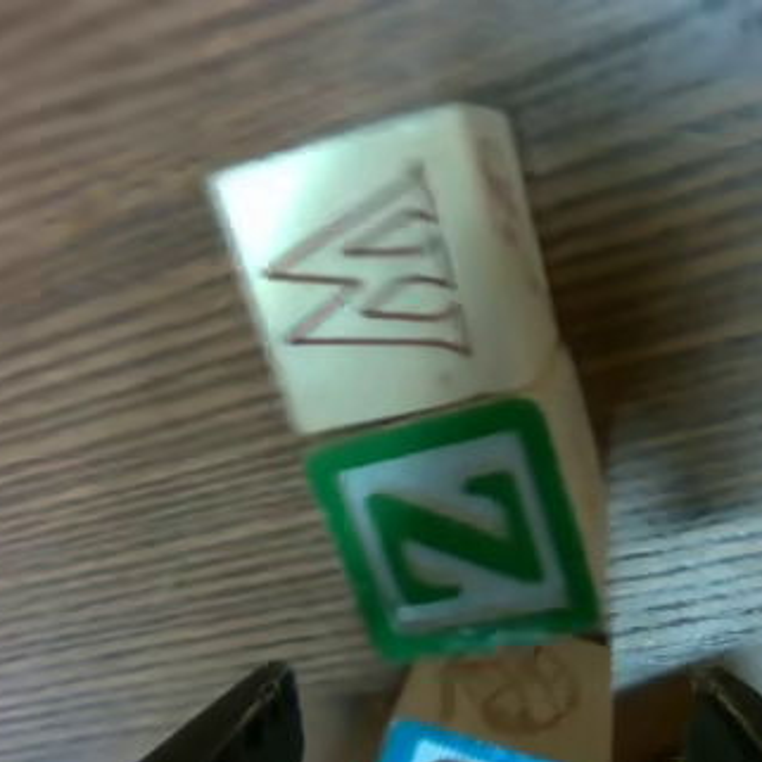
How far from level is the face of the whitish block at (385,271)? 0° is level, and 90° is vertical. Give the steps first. Normal (right, down, forward): (-0.28, 0.27, -0.92)
Up: (-0.29, 0.27, -0.92)
Result: 0 degrees
